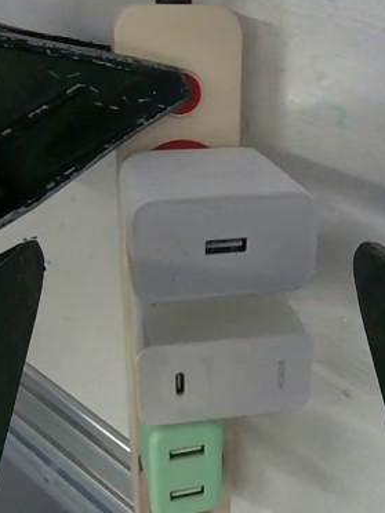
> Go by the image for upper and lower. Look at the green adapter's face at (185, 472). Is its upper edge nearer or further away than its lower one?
Nearer.
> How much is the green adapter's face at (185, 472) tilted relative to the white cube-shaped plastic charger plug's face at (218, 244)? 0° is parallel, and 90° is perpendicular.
7 degrees.
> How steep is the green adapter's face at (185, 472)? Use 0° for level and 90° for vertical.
43 degrees.
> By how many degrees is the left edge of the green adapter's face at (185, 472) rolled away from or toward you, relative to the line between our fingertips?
Toward me by 12 degrees.
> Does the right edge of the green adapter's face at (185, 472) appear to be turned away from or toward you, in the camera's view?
Away from me.
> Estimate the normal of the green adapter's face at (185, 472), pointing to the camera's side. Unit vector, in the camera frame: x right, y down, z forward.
(0.19, 0.46, -0.87)
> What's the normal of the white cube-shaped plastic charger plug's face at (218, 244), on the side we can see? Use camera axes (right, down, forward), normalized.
(0.13, 0.37, -0.92)
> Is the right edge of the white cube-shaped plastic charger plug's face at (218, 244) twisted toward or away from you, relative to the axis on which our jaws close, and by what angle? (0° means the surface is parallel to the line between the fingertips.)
Away from me by 9 degrees.
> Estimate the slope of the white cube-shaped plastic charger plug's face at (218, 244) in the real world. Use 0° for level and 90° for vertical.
40 degrees.
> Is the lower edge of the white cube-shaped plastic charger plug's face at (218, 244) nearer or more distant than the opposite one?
More distant.
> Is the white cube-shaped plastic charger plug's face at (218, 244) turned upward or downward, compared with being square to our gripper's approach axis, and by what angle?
Upward by 35 degrees.
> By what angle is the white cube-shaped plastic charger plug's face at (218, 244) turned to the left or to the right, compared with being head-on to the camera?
To the right by 11 degrees.
